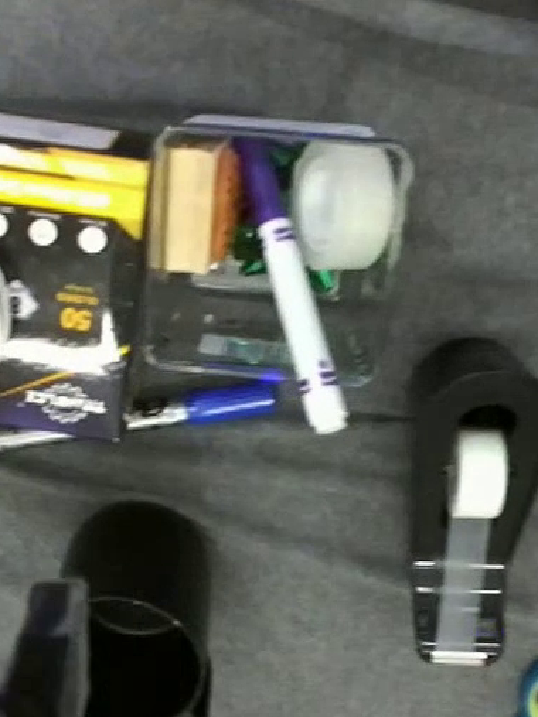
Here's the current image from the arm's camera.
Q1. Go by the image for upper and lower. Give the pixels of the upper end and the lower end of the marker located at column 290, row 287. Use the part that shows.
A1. column 248, row 134 and column 331, row 432

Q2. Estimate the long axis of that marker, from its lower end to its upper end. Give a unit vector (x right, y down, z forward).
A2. (-0.26, -0.91, 0.31)

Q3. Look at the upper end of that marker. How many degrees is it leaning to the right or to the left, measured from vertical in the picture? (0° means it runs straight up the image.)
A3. Left by 16°

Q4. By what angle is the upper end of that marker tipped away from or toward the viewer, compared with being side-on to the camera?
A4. Away by 22°

